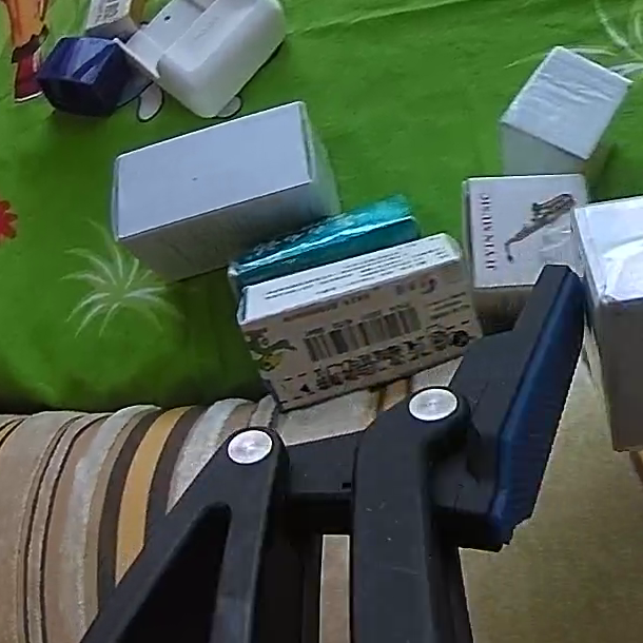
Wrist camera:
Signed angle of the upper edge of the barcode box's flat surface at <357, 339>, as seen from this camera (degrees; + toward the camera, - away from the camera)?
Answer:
26
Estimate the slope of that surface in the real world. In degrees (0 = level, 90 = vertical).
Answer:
44°
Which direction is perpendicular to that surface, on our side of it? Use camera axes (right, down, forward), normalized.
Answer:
x=0.04, y=0.42, z=-0.91
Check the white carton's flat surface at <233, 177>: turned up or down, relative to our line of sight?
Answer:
up
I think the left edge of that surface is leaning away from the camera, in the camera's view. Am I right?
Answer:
yes
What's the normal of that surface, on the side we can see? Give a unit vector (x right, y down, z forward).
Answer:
x=-0.28, y=-0.26, z=-0.93
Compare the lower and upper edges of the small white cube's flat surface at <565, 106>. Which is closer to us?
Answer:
the lower edge
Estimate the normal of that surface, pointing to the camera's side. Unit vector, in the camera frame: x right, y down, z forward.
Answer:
x=-0.30, y=-0.26, z=-0.92
